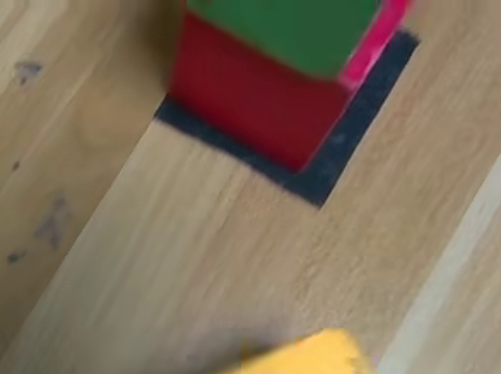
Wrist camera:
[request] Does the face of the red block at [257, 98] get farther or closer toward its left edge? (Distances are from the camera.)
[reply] farther
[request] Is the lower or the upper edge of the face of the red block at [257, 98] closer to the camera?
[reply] the upper edge
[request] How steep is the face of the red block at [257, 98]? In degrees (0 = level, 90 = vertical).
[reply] 88 degrees
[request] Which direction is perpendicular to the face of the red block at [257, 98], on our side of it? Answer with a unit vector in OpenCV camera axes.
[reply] x=-0.48, y=0.74, z=-0.47
